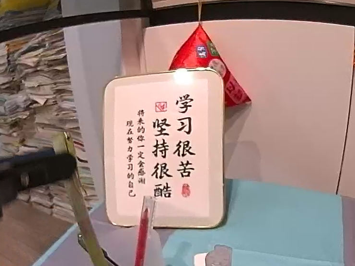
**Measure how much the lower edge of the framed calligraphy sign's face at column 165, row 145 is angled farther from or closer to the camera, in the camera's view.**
Closer to the camera by 3 deg.

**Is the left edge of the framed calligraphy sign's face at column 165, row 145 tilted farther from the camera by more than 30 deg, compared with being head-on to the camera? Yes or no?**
No.

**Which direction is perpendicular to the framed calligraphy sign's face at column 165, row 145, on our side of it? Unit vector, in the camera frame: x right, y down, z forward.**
(-0.21, -0.09, -0.97)

